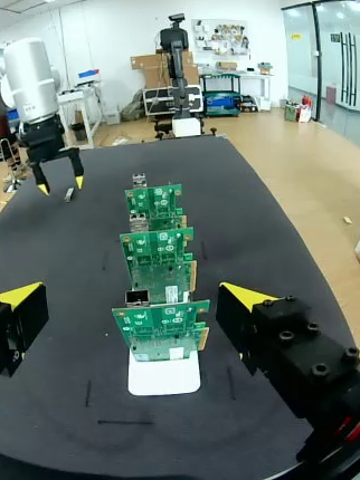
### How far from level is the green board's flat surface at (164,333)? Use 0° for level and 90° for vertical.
89°

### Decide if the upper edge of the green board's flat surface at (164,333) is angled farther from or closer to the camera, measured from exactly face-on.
closer

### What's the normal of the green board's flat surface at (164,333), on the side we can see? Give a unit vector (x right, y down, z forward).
[0.13, 0.67, -0.73]

